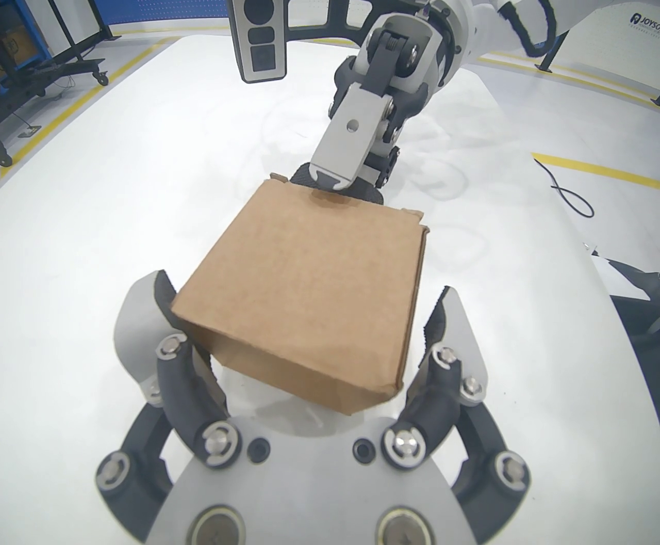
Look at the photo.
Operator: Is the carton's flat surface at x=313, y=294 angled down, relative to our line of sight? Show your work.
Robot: Normal (right, down, forward): x=0.11, y=-0.56, z=-0.82
Result: No.
